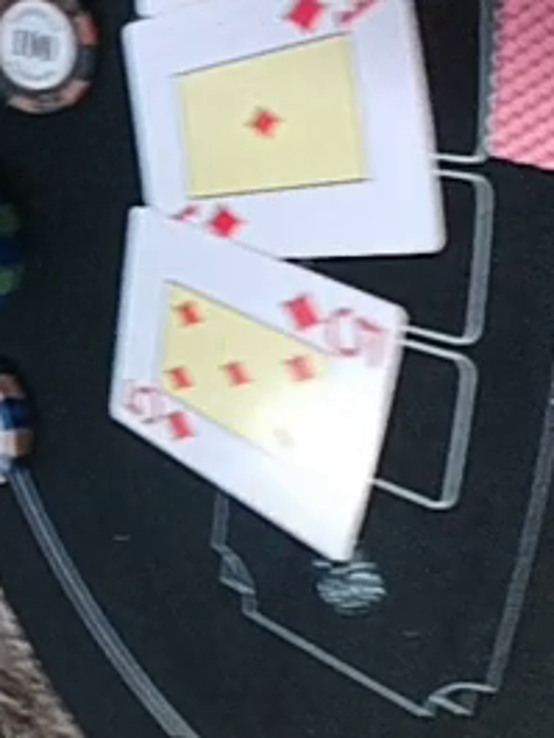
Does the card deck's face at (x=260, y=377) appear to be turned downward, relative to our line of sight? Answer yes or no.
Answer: Yes
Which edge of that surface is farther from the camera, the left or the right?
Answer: Left
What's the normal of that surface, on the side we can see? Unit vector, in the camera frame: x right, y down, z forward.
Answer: x=-0.66, y=0.19, z=-0.73
